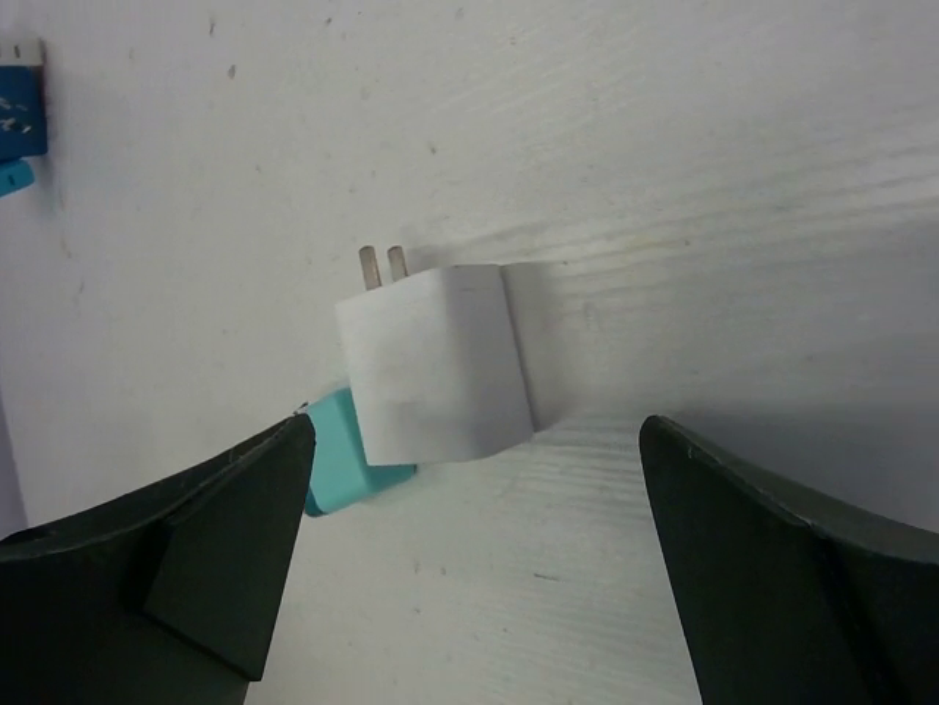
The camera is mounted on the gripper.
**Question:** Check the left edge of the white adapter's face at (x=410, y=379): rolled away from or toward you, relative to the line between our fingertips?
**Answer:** Away.

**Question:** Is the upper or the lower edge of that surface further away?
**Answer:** Lower.

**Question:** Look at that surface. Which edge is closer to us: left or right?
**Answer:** Right.

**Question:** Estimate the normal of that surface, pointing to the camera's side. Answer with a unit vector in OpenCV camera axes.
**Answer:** x=-0.62, y=0.11, z=-0.77

